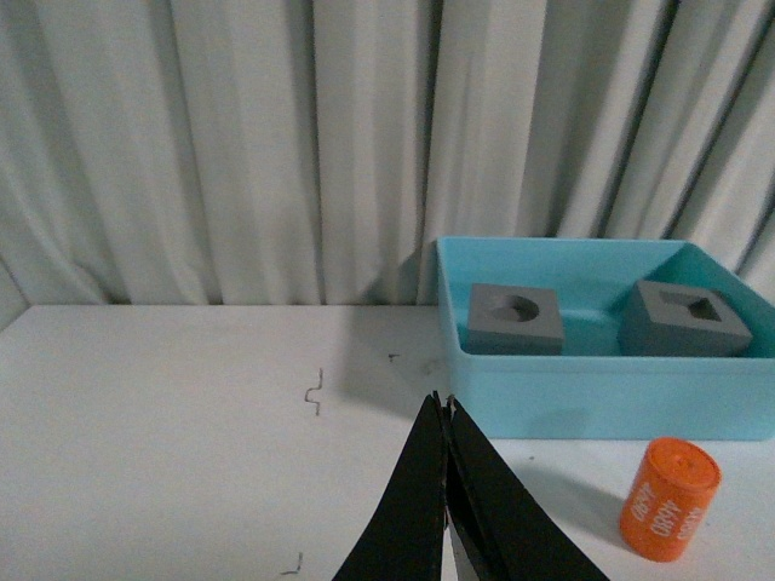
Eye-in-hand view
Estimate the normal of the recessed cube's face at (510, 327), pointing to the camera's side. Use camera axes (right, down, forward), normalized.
(-0.01, -0.80, -0.59)
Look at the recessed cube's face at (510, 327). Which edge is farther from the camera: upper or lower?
Upper
